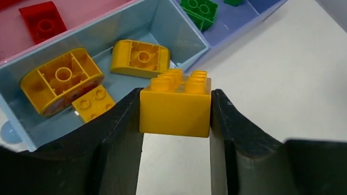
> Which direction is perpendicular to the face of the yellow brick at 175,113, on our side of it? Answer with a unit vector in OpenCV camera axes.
[-0.11, 0.29, -0.95]
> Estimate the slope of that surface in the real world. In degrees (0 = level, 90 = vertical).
42°
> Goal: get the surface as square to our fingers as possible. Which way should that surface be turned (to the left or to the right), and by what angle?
turn it 5° to the right
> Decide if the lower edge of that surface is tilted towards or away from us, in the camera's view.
away from us
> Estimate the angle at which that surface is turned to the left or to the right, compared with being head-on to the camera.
6° to the left
